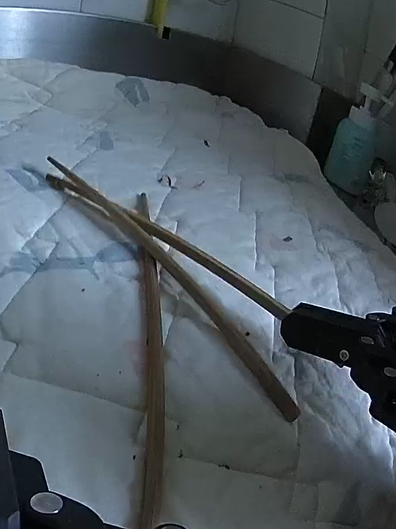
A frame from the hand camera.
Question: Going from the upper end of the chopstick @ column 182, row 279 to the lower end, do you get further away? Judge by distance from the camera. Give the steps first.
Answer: Ends: lower column 297, row 417; upper column 49, row 156
Axis, upper to lower (right, down, forward): (0.66, 0.61, -0.44)
Result: No.

